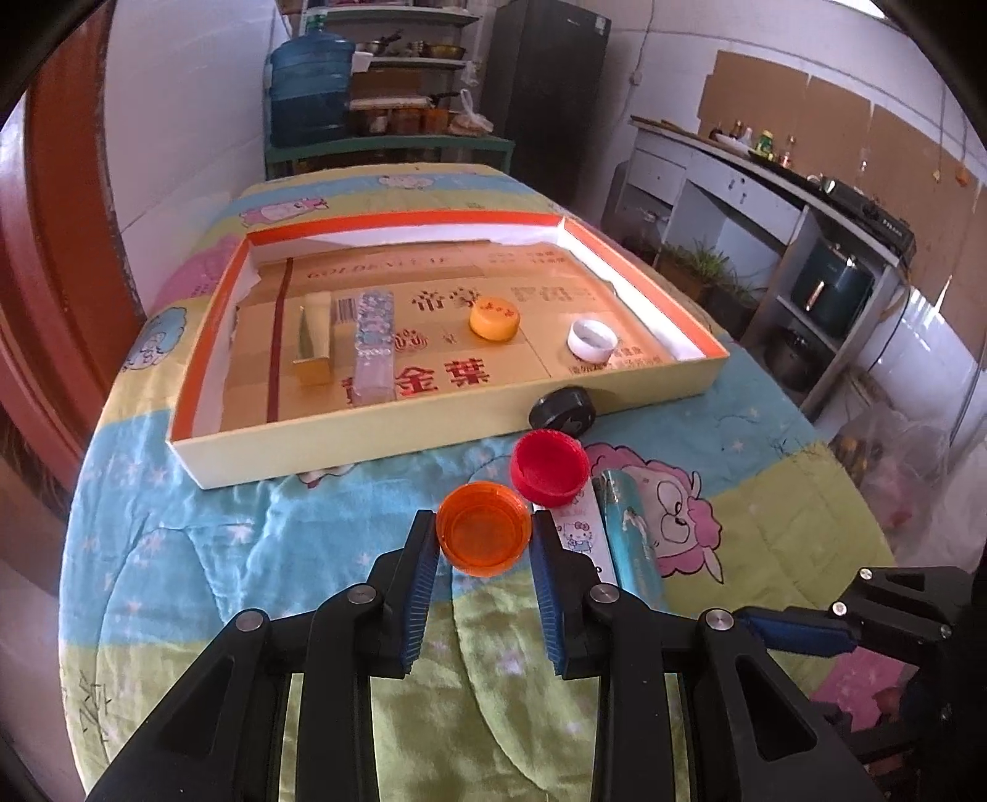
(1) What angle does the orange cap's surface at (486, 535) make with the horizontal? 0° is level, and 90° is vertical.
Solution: 23 degrees
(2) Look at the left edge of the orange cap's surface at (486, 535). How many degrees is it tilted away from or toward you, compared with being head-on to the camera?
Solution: toward by 1 degree
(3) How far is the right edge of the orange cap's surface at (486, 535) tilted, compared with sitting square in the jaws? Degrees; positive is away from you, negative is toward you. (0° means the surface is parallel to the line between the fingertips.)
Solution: 1
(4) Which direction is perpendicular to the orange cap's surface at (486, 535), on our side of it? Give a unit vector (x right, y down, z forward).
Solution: x=0.04, y=-0.39, z=-0.92
